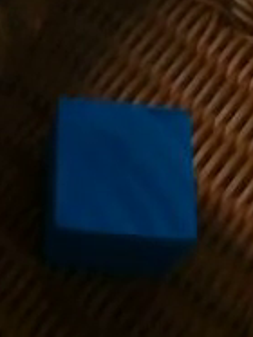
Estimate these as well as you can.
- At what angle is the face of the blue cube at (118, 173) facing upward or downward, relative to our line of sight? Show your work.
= Normal (right, down, forward): [0.21, -0.34, -0.92]
Result: upward by 20 deg
